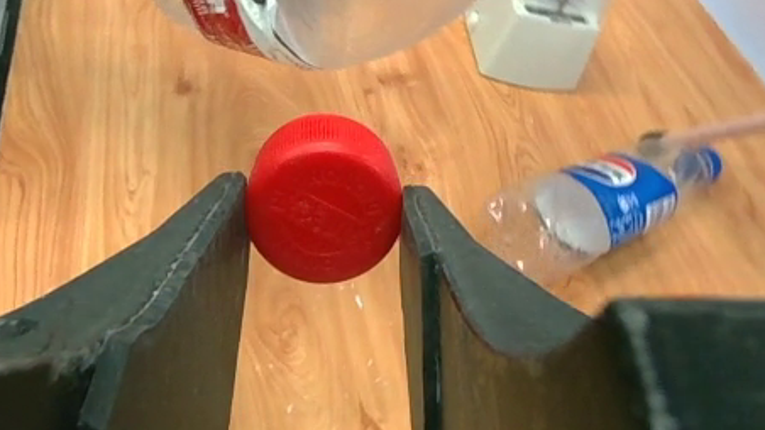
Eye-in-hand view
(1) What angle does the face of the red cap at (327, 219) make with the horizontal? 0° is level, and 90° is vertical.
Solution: 67 degrees
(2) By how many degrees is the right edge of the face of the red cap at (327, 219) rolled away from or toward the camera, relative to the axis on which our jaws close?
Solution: 1 degree away from the camera
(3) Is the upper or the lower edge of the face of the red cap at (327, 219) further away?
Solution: the lower edge
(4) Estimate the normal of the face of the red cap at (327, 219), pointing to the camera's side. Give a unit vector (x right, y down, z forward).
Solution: [0.05, 0.49, -0.87]
